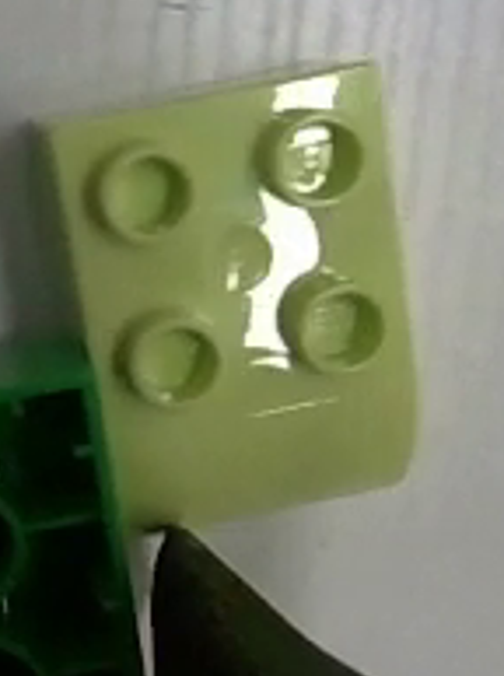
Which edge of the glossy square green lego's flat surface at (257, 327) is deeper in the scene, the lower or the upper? The lower edge
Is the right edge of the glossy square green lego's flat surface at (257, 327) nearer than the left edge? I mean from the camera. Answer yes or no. No
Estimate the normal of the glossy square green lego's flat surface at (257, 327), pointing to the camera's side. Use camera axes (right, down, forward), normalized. x=0.30, y=0.22, z=-0.93
